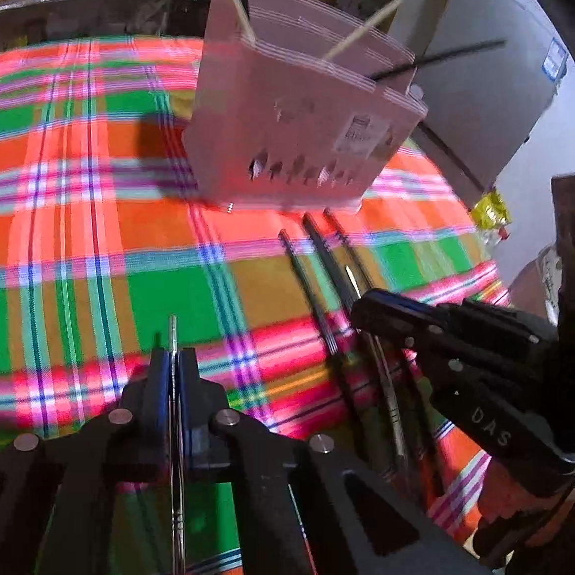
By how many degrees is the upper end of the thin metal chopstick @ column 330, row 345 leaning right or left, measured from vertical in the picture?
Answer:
left by 20°
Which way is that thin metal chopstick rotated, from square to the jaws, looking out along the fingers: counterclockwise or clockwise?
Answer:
counterclockwise
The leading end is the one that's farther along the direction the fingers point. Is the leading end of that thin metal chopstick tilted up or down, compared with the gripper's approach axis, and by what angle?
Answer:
up by 48°
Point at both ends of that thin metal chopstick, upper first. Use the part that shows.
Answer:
column 280, row 230 and column 366, row 463
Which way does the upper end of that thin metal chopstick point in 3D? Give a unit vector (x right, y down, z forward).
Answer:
x=-0.38, y=-0.88, z=0.28
